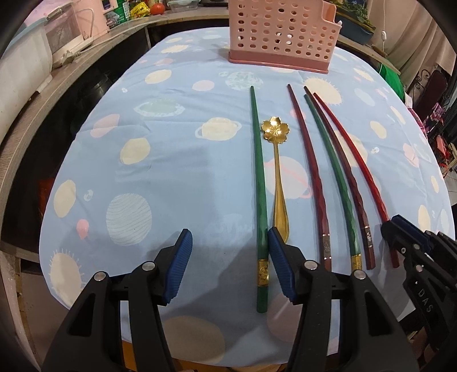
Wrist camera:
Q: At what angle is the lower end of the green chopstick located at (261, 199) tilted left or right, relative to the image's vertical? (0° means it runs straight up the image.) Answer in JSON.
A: {"direction": "right", "degrees": 3}
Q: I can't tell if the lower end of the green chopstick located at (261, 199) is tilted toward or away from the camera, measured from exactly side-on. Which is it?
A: toward
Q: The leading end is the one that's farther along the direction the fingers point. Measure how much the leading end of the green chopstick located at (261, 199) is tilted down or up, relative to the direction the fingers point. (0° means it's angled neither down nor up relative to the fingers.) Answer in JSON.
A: {"direction": "up", "degrees": 49}
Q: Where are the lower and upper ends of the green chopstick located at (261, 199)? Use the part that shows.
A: (261, 312) and (251, 86)
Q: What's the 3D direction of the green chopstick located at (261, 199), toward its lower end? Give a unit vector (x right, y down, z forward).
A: x=-0.03, y=0.90, z=-0.44
